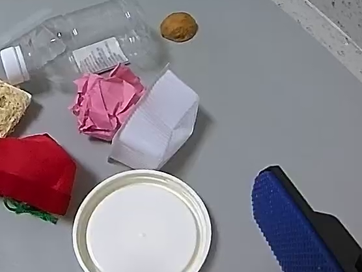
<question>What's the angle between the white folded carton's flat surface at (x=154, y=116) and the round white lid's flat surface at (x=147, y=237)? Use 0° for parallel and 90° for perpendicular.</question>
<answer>22°</answer>
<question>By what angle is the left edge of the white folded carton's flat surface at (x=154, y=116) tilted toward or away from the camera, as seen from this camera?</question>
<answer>22° toward the camera</answer>
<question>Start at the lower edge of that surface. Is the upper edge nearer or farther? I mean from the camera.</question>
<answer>farther</answer>
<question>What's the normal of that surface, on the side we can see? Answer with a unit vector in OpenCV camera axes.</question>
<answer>[0.41, -0.28, -0.87]</answer>
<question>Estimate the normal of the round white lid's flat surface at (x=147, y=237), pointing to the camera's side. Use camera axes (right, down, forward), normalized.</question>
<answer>[0.04, -0.39, -0.92]</answer>
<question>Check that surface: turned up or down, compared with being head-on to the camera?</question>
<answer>up</answer>
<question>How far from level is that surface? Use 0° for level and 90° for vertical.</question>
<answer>7°</answer>
